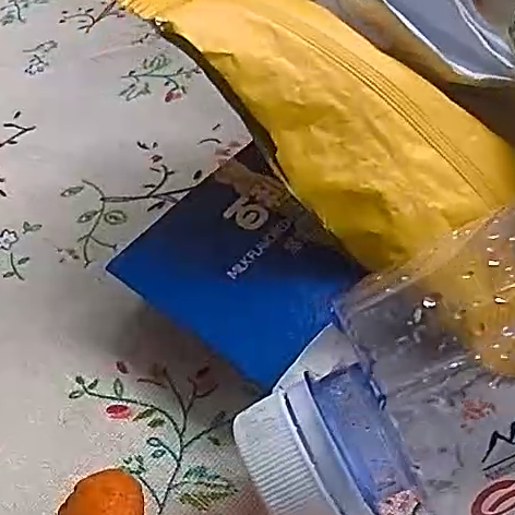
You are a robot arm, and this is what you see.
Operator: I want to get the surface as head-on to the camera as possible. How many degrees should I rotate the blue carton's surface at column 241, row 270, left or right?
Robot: Turn it 5 deg right
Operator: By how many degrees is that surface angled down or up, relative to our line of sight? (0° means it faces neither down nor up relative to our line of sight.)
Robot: 33 deg up
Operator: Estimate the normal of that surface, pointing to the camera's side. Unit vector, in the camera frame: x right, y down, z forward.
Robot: [-0.06, -0.56, -0.82]
